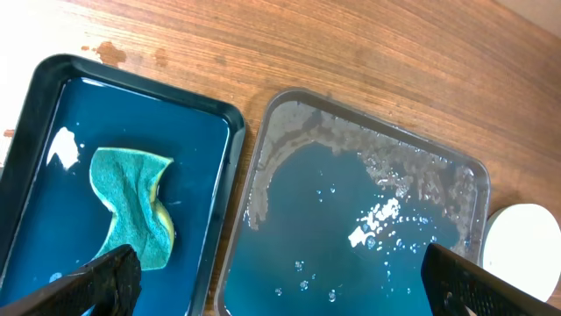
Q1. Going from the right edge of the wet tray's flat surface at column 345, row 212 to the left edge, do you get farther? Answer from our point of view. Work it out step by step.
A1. Normal (right, down, forward): x=0.35, y=-0.02, z=-0.94
Result: No

